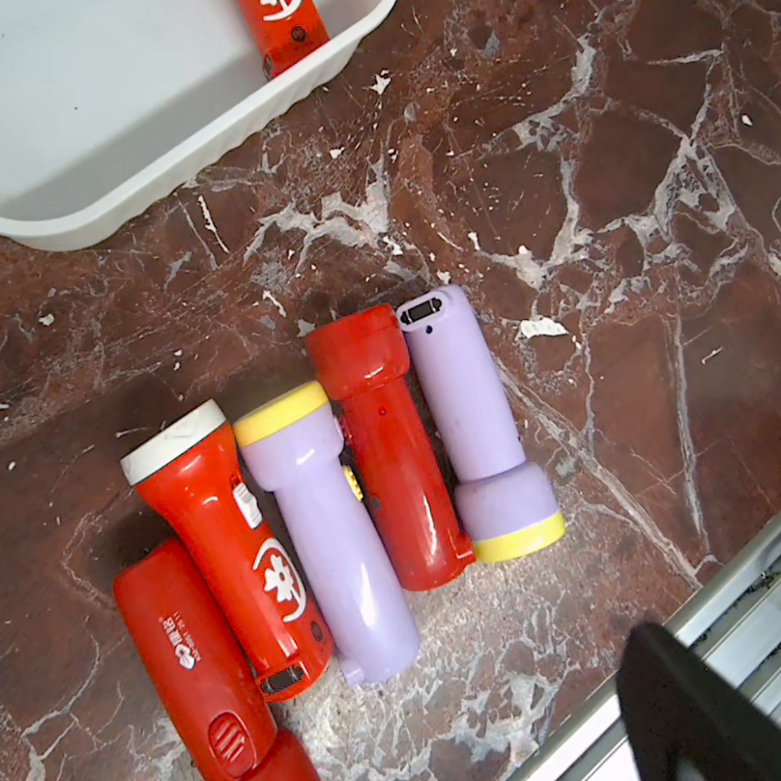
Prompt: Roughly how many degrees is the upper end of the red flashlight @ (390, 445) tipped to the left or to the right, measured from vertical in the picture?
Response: 17 degrees left

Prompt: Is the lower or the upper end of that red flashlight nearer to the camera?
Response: upper

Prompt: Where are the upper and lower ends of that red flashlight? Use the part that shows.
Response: (351, 315) and (433, 588)

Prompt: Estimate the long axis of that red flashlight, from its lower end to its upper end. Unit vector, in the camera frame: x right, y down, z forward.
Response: x=-0.30, y=-0.95, z=-0.09

